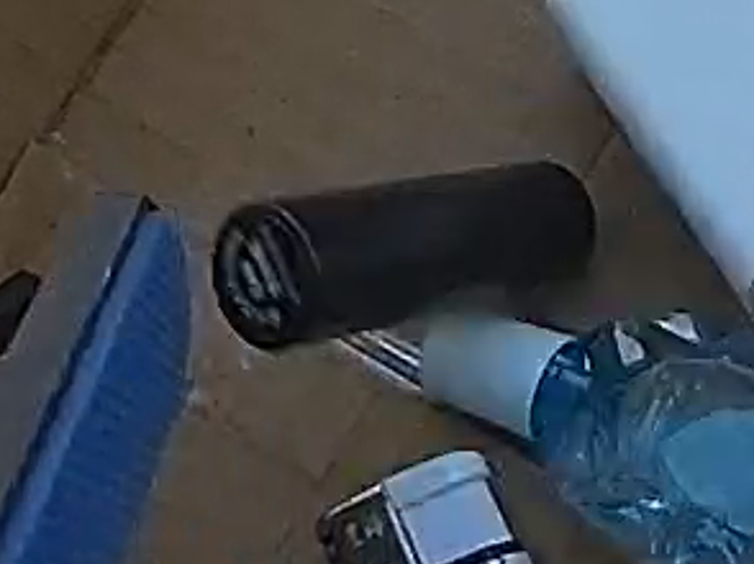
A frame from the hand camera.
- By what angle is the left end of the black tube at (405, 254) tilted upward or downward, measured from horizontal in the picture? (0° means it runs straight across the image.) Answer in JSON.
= {"direction": "down", "degrees": 13}
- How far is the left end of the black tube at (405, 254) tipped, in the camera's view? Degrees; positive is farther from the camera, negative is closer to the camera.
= -52
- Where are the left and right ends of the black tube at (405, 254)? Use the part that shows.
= (213, 296) and (595, 209)
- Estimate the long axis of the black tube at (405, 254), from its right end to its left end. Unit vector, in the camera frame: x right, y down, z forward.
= x=-0.63, y=0.16, z=-0.76
